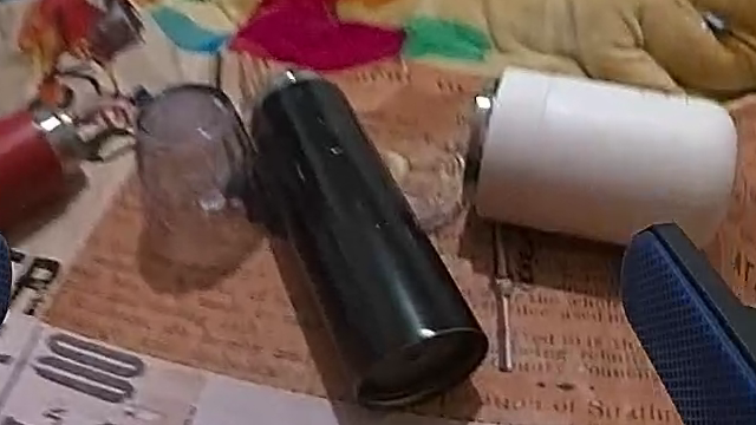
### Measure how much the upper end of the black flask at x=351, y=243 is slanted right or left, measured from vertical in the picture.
29 degrees left

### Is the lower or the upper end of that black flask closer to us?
lower

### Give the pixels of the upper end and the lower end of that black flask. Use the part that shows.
x=266, y=86 and x=438, y=397

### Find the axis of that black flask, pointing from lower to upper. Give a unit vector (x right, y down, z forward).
(-0.40, -0.66, 0.64)

